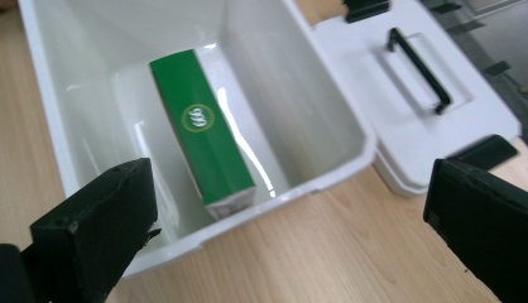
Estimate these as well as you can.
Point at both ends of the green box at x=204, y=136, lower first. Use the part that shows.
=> x=236, y=211 and x=168, y=56
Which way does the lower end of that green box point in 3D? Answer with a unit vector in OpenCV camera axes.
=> (0.43, 0.84, -0.32)
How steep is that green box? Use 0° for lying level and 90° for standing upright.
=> 3°
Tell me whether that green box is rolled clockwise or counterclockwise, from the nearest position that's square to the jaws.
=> CCW
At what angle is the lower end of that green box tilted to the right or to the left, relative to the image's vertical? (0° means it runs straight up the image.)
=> right by 24°
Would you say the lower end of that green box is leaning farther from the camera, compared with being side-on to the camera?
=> nope
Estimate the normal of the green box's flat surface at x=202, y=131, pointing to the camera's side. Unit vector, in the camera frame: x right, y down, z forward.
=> (0.02, -0.36, -0.93)
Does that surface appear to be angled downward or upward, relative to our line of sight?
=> up
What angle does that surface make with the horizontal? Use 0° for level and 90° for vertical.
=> 4°
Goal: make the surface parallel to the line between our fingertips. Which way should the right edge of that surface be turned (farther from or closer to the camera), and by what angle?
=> turn it closer to the camera by 1°
